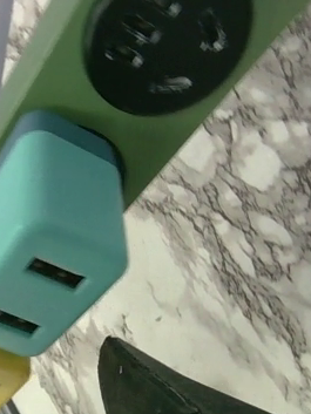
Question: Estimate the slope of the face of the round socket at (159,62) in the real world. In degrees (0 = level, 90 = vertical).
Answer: 61°.

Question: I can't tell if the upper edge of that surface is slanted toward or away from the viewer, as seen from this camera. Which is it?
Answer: Toward the viewer.

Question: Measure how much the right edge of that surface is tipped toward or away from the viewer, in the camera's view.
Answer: Away from the viewer by 7°.

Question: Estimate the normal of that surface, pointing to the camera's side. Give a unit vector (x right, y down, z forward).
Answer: (0.10, 0.61, -0.79)

